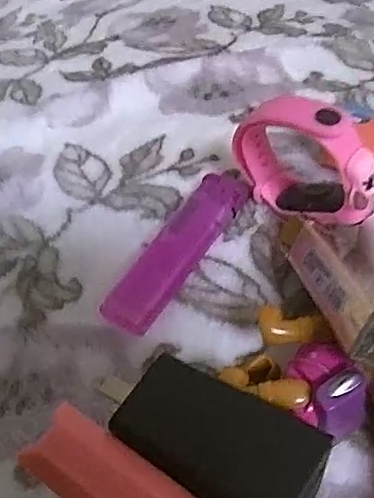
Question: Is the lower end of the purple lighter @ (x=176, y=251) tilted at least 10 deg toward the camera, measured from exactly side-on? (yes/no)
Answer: yes

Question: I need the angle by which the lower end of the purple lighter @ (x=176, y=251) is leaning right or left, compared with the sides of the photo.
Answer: left by 38 deg

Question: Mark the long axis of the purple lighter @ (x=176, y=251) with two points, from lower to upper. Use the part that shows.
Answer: (x=117, y=329) and (x=236, y=175)

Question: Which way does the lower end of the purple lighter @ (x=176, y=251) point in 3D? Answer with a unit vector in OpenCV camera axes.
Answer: (-0.52, 0.69, -0.50)

